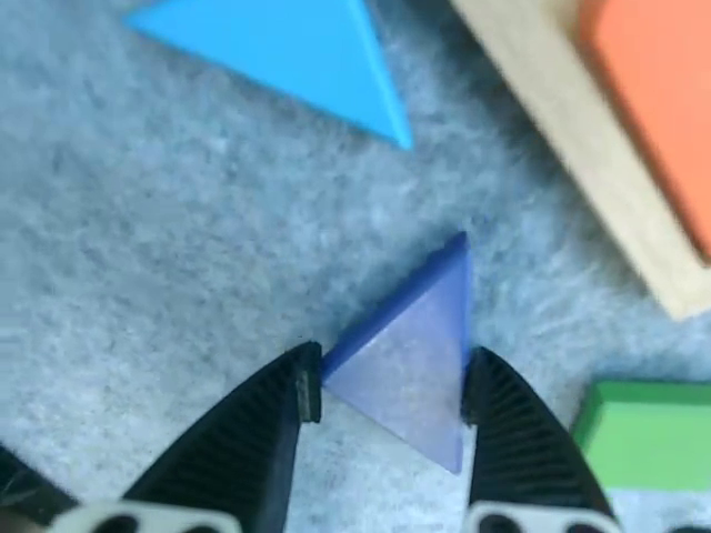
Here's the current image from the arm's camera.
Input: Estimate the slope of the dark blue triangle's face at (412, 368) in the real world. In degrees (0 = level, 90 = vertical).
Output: 6 degrees.
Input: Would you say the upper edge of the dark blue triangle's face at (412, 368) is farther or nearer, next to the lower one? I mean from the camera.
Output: Nearer.
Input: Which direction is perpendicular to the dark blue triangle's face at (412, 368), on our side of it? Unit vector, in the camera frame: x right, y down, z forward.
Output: (-0.08, 0.49, -0.87)
